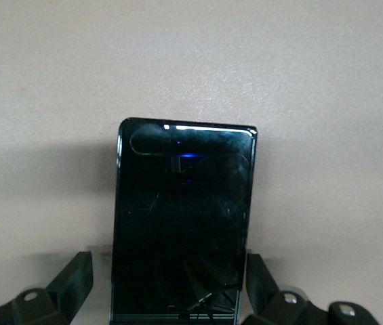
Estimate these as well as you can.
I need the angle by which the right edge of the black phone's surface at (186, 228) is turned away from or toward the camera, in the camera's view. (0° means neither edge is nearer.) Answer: away by 1 degree
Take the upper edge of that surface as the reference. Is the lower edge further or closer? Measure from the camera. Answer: further
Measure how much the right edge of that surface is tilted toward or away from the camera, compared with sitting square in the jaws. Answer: away by 1 degree
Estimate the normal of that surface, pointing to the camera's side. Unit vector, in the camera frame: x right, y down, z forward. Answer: (0.04, 0.10, -0.99)
